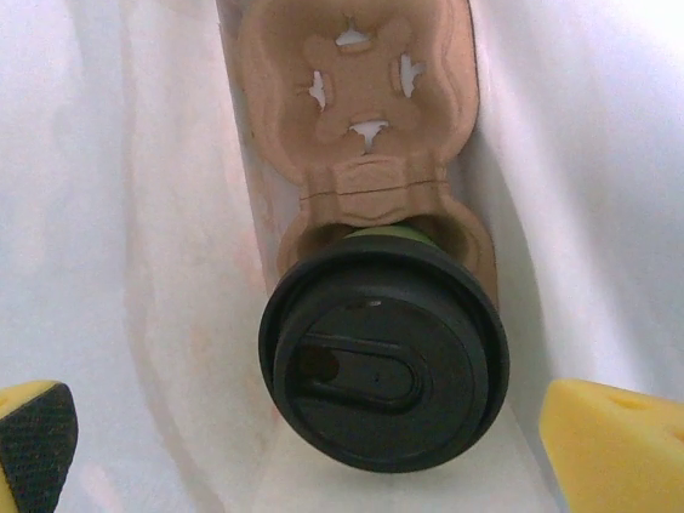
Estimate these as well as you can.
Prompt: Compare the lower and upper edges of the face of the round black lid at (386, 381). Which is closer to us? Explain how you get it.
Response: Normal (right, down, forward): (-0.08, 0.26, -0.96)
Result: upper

